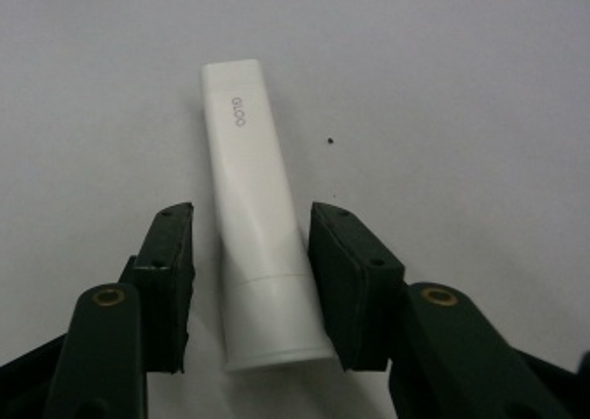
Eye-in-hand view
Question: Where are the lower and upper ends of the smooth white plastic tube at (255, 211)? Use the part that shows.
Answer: (285, 364) and (225, 61)

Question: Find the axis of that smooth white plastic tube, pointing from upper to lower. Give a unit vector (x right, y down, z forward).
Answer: (0.22, 0.88, -0.41)

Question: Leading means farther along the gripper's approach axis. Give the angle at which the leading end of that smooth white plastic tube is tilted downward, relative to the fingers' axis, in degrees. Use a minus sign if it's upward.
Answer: -45

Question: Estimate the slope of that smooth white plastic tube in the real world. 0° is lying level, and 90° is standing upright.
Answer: 2 degrees

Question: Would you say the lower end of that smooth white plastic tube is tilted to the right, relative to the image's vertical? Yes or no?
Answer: yes

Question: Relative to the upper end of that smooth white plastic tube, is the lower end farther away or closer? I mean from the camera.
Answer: closer

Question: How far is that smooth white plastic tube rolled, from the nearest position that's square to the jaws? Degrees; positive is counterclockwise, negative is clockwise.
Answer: 11

